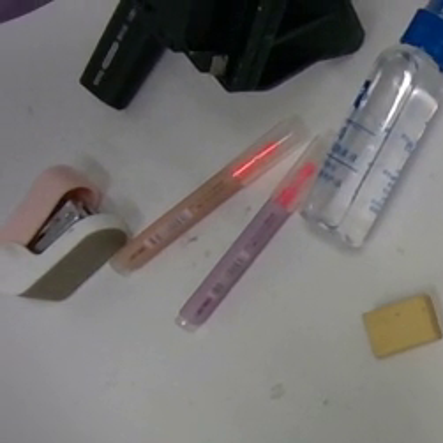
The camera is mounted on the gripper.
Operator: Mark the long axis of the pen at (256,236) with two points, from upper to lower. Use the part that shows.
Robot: (328,145) and (184,328)
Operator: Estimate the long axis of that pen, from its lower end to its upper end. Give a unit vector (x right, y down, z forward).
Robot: x=0.59, y=-0.79, z=-0.17
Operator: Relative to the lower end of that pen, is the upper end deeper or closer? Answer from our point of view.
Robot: Closer
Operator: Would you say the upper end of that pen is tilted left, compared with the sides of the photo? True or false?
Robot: False
